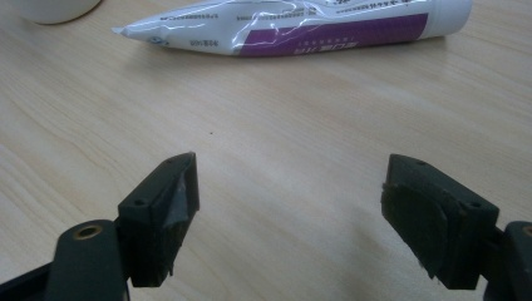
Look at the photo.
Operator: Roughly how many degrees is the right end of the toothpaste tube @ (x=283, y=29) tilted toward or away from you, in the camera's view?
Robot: 2 degrees toward me
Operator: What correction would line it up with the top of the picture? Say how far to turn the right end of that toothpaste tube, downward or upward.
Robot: turn it 1 degree downward
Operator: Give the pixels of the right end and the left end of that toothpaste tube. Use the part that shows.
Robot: (x=465, y=27) and (x=114, y=33)
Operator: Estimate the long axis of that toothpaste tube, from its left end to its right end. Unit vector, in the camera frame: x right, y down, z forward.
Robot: (1.00, 0.02, -0.08)
